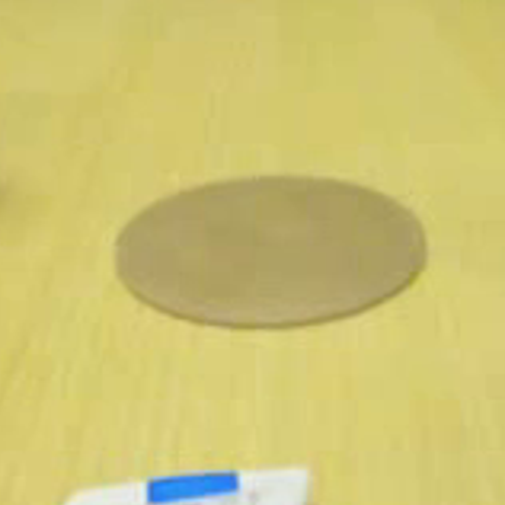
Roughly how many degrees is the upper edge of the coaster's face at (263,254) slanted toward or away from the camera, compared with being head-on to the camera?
Away by 60°

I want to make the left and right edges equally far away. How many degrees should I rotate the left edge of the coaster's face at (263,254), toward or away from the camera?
Turn it toward the camera by 6°

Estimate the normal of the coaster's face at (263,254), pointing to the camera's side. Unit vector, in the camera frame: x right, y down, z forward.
[-0.06, -0.86, -0.50]

